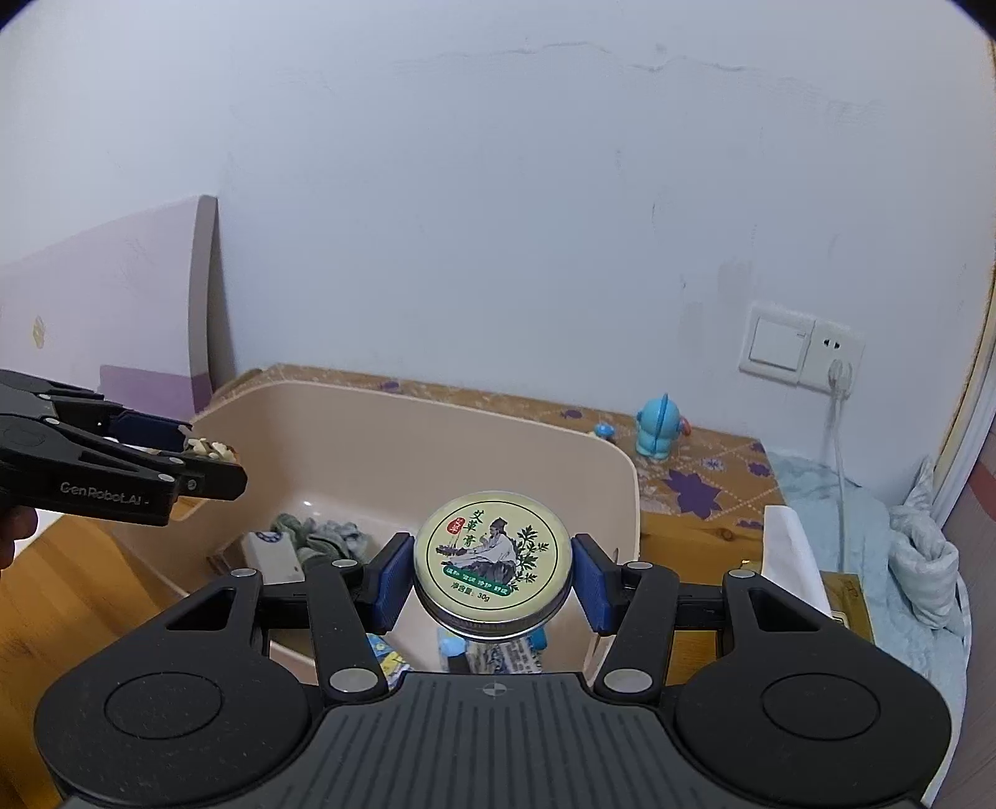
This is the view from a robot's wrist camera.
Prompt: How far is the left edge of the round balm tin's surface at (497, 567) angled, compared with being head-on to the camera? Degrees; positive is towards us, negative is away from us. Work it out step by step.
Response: Normal (right, down, forward): [-0.02, -0.71, -0.71]
Result: -1

